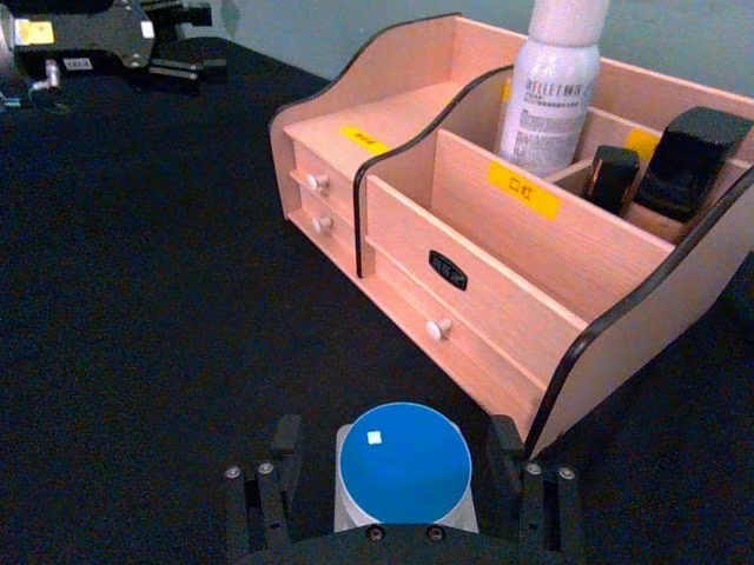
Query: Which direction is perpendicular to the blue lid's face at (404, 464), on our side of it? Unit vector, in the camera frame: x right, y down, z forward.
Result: x=-0.06, y=-0.74, z=-0.67
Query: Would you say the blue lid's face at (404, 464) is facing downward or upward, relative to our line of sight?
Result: Upward.
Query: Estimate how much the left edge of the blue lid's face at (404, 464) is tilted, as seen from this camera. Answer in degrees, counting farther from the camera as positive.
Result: 1
